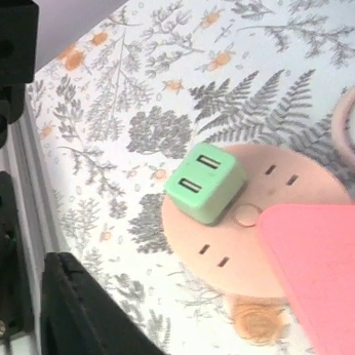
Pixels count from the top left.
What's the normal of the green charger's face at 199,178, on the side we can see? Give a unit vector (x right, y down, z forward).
[-0.14, -0.32, -0.94]
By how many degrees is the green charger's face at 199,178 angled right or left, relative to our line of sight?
7 degrees left
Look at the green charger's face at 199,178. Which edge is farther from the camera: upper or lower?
upper
